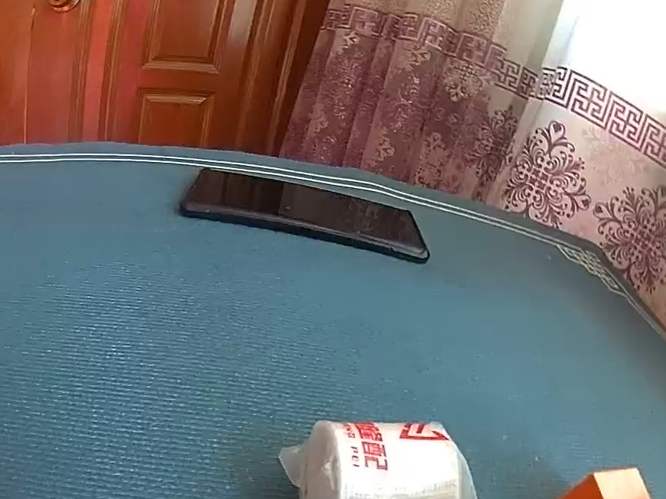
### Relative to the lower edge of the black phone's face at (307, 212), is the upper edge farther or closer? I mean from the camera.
farther

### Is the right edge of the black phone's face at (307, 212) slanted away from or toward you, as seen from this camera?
away from me

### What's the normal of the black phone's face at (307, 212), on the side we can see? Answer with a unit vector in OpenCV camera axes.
(0.27, -0.84, -0.46)

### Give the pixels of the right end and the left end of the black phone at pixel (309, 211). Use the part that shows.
(432, 245) and (183, 186)

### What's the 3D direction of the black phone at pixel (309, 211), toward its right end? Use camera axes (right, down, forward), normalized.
(0.96, 0.24, 0.13)

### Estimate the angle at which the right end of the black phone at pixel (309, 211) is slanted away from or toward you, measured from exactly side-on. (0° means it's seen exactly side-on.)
4 degrees away from me

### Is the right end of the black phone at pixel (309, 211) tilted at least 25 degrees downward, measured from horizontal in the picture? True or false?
false

